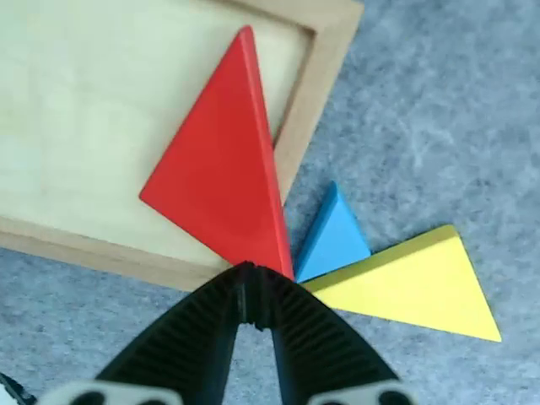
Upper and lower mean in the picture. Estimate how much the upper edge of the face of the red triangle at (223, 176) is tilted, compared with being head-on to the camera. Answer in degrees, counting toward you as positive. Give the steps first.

Normal (right, down, forward): (-0.15, 0.51, -0.85)
Result: 28

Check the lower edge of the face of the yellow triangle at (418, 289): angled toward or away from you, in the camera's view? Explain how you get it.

Normal (right, down, forward): (-0.04, 0.48, -0.88)
Result: Away

